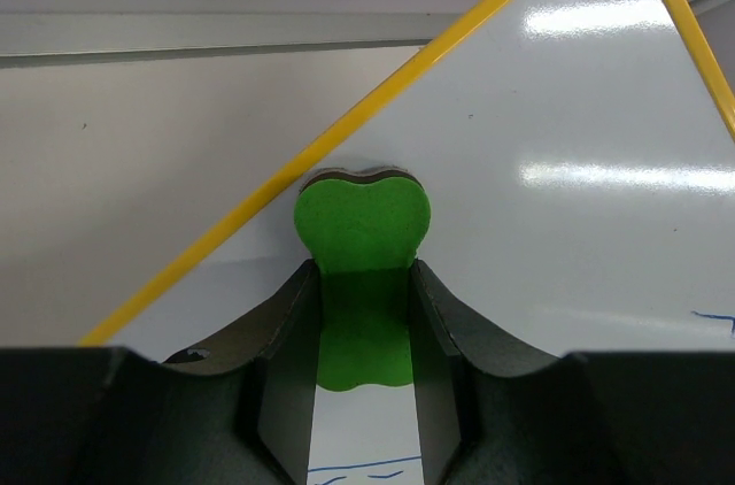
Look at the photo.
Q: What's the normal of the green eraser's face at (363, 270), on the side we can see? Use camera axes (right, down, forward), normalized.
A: (0.06, 0.43, -0.90)
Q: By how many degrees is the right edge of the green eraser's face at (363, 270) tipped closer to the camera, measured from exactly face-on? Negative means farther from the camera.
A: -3
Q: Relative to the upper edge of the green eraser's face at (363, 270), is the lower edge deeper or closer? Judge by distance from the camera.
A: deeper
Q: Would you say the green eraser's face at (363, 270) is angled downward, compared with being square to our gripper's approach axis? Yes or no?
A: no
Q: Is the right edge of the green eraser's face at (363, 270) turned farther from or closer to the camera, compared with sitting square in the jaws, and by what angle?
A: 4 deg farther
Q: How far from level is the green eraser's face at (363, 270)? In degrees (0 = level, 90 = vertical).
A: 42 deg
